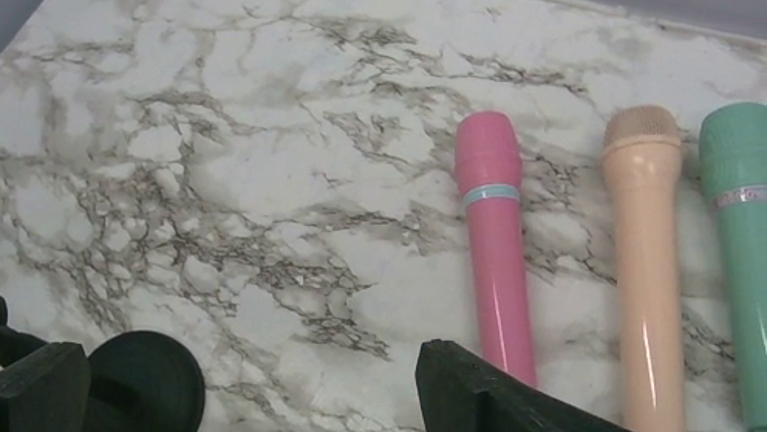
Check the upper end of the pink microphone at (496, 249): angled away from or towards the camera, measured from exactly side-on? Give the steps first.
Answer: Ends: upper (482, 111); lower (510, 387)
Axis, lower to upper (right, down, forward): [-0.04, -0.91, 0.41]
Result: Away.
